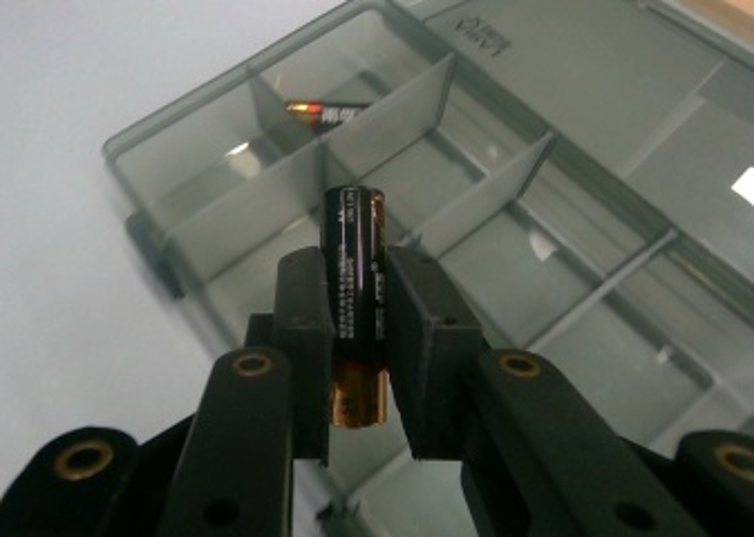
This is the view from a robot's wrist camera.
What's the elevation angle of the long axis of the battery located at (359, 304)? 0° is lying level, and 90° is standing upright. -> 13°
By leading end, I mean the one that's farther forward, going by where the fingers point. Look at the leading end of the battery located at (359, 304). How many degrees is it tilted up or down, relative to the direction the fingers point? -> Up by 61°
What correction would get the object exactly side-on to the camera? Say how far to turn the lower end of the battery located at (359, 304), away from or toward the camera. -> Turn it away from the camera by 7°
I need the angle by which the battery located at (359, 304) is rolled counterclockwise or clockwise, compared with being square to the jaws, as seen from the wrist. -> Clockwise by 1°
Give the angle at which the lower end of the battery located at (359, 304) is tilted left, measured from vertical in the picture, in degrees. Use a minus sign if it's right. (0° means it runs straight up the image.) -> 0
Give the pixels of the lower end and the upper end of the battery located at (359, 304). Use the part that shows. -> (360, 426) and (359, 186)
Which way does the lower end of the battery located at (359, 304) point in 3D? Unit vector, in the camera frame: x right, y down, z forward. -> [0.01, 0.98, -0.19]
